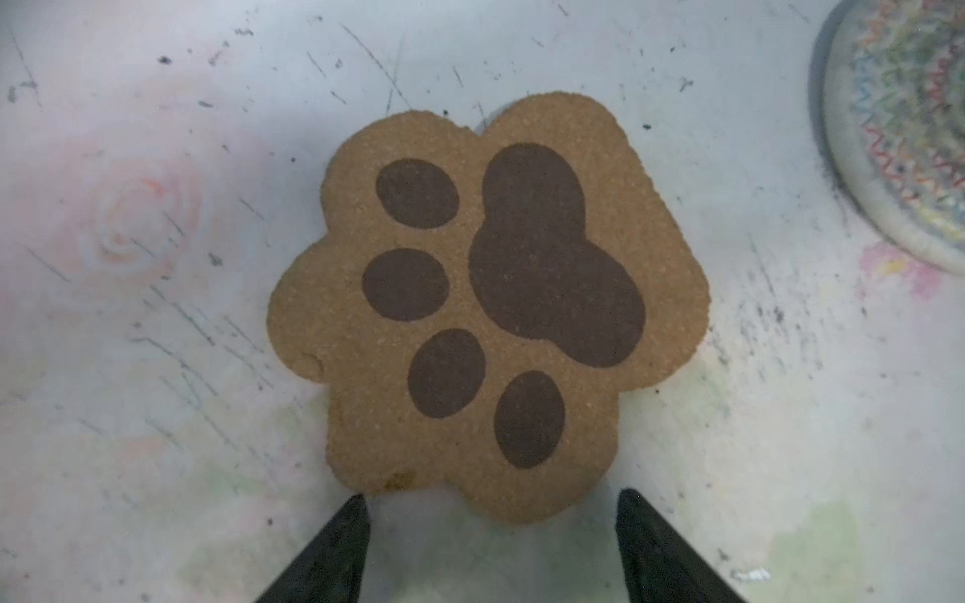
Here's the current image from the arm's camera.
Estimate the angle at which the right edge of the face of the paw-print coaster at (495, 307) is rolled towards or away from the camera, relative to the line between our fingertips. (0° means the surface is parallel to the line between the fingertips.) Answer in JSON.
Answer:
{"direction": "away", "degrees": 2}
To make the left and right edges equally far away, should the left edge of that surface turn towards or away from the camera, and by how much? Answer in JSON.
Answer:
{"turn": "away", "degrees": 3}
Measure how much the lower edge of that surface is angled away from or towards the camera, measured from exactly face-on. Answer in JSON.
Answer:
{"direction": "towards", "degrees": 7}
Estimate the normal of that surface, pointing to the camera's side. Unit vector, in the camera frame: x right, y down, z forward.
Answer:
[0.02, -0.13, -0.99]
